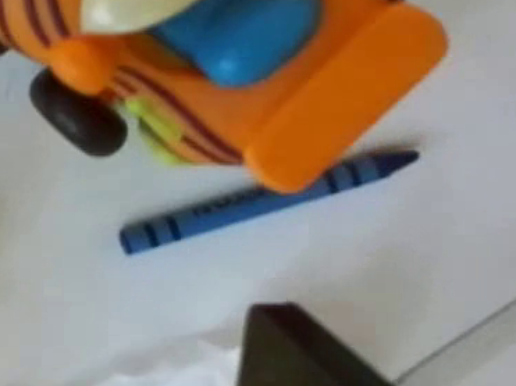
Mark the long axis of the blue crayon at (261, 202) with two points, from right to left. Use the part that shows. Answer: (420, 157) and (119, 242)
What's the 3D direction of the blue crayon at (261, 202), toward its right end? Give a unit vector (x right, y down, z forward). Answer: x=0.92, y=-0.29, z=0.27
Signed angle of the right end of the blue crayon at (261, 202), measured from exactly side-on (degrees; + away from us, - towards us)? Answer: 16
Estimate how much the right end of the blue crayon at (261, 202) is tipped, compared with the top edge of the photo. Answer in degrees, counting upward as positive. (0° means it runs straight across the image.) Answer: 16
